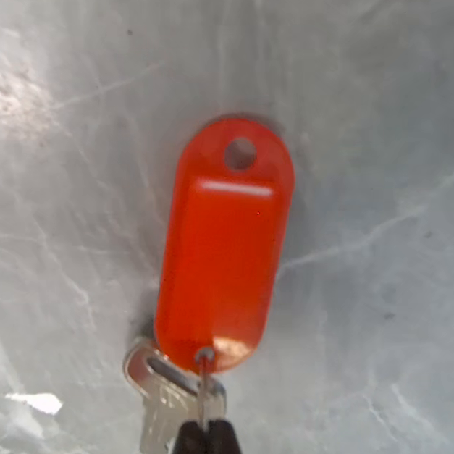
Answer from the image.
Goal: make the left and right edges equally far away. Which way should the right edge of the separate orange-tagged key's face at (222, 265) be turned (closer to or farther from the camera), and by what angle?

turn it closer to the camera by 9 degrees

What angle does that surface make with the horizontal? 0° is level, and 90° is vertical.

14 degrees

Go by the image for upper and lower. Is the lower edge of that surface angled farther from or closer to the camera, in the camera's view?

farther

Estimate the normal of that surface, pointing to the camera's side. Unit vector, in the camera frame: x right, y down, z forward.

[0.15, 0.40, -0.90]

